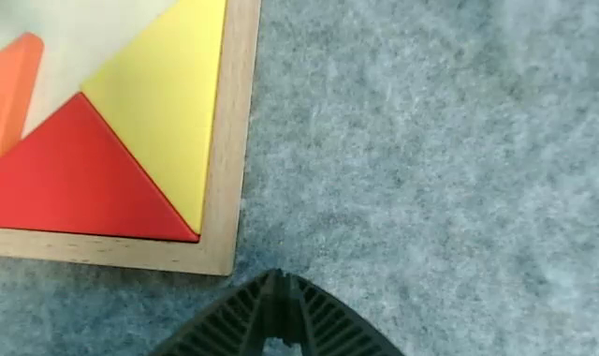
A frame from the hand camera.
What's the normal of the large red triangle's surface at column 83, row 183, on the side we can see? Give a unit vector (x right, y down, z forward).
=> [-0.13, -0.20, -0.97]
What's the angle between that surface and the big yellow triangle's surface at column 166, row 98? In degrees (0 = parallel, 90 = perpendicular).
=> 2°.
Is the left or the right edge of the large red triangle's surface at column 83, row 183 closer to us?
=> Right.
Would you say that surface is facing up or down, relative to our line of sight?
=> Up.
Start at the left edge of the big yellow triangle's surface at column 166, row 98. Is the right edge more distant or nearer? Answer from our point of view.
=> Nearer.
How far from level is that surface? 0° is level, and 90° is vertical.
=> 1°.
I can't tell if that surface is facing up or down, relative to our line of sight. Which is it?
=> Up.
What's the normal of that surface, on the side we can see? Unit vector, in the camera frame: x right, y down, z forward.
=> [-0.10, -0.21, -0.97]
